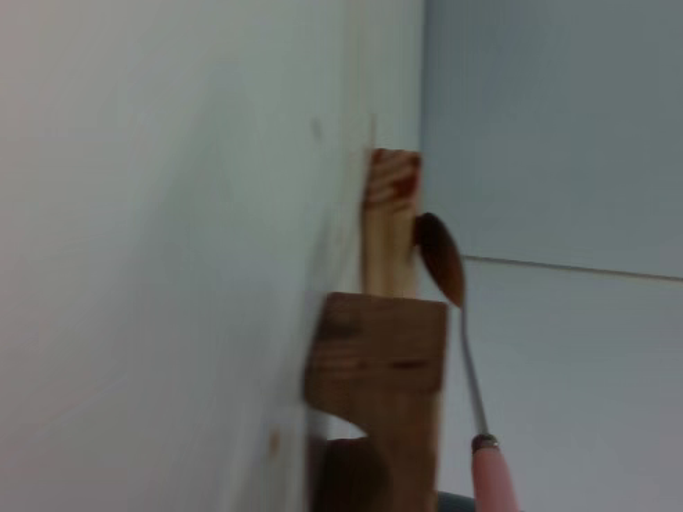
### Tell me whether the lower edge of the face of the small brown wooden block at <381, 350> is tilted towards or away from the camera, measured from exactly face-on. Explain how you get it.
Normal (right, down, forward): (-0.05, -0.80, -0.60)
Result: towards the camera

